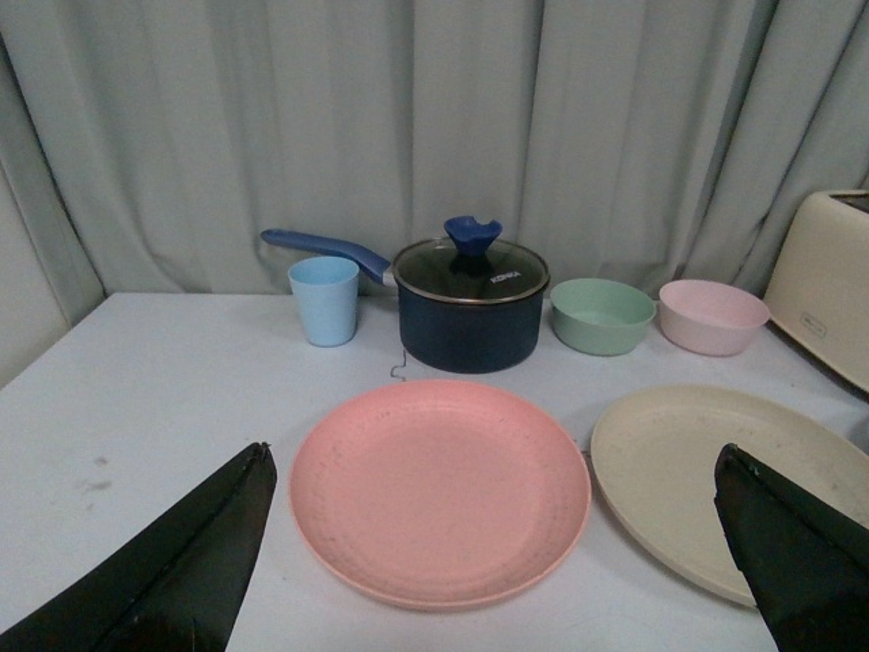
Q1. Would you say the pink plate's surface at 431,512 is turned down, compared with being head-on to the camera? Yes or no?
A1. No.

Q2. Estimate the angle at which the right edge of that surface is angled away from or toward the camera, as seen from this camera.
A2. 3 deg away.

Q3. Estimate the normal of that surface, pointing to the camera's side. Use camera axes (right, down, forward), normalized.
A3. (0.04, -0.87, -0.48)

